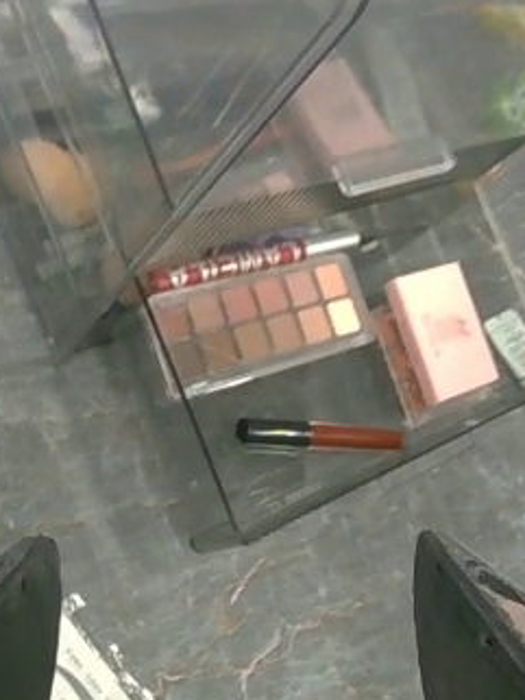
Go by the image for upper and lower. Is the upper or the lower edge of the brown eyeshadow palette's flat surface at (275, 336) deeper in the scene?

Upper

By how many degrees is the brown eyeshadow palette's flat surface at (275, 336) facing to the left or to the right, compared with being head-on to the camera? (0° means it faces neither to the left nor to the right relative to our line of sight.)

Right by 32°

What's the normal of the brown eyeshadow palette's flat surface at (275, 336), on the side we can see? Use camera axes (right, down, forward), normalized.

[0.50, -0.28, -0.82]

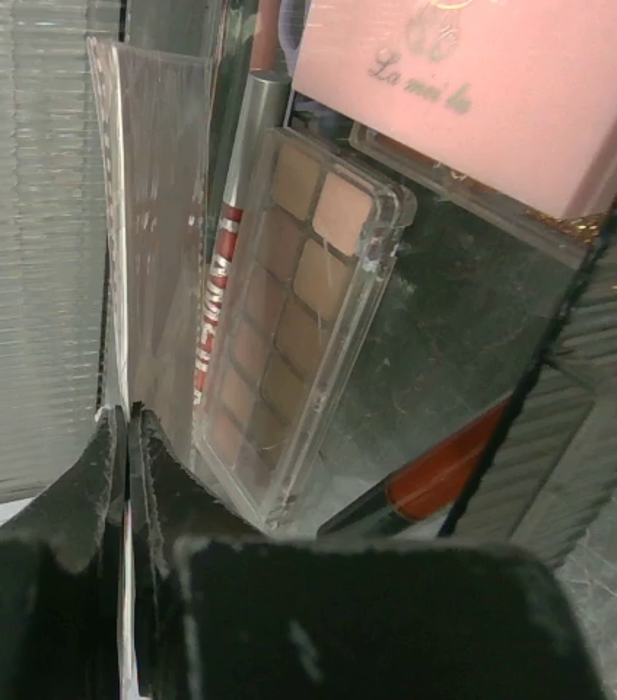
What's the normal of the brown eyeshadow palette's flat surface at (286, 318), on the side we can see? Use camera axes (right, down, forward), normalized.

[-0.80, 0.16, -0.58]

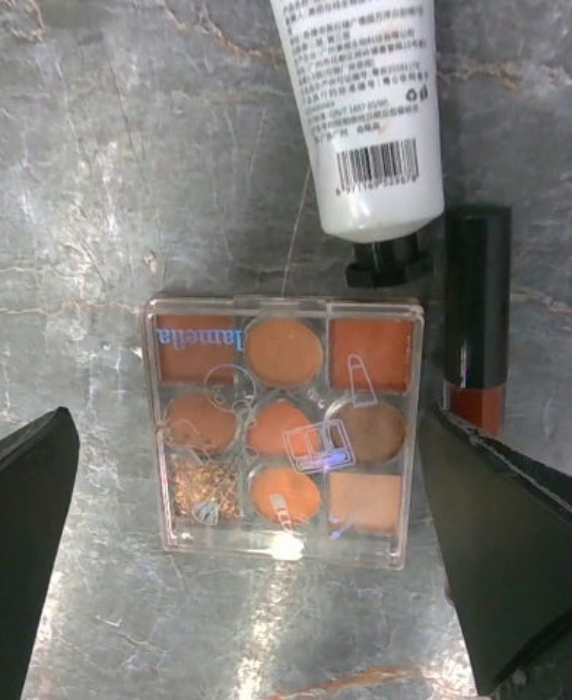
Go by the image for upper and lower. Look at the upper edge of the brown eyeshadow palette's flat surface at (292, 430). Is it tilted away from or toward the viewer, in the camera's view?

Toward

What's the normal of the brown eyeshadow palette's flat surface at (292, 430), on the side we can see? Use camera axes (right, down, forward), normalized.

[-0.14, 0.42, -0.90]

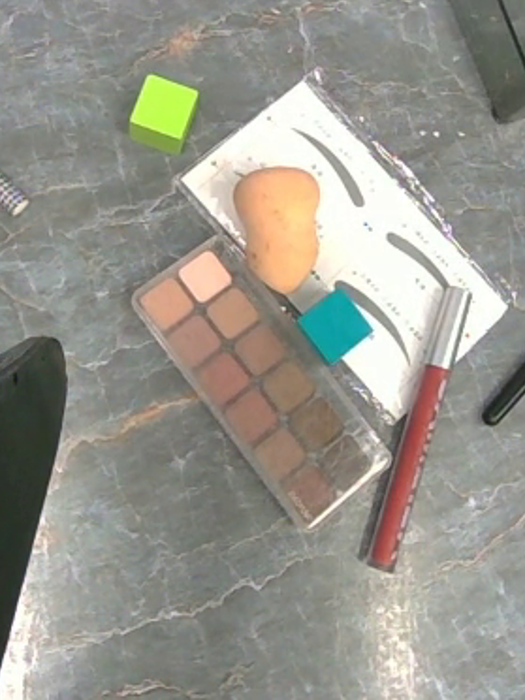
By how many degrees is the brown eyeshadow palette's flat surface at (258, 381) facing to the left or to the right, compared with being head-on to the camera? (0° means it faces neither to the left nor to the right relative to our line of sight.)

Right by 8°

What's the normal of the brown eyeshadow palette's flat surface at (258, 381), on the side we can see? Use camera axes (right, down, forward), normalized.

[0.15, -0.10, -0.98]

